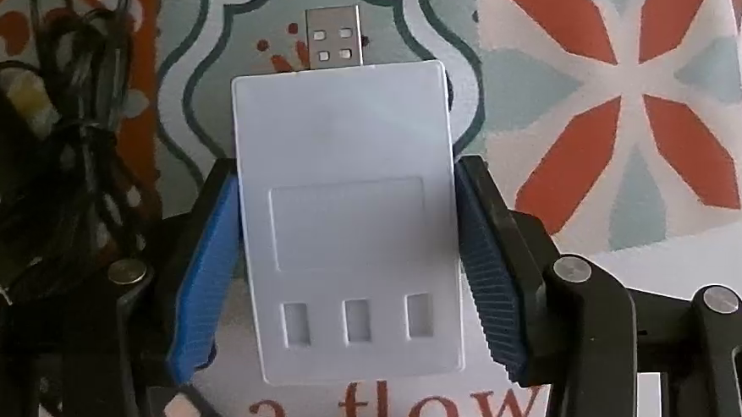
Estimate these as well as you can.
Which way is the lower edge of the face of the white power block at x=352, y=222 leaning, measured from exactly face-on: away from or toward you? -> away
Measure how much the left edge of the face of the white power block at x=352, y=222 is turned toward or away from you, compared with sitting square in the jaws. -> 3° away
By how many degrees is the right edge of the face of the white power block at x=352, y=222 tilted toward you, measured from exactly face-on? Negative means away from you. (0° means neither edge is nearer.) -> 2
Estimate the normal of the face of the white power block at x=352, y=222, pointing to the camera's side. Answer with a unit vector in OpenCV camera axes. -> x=0.00, y=0.14, z=-0.99
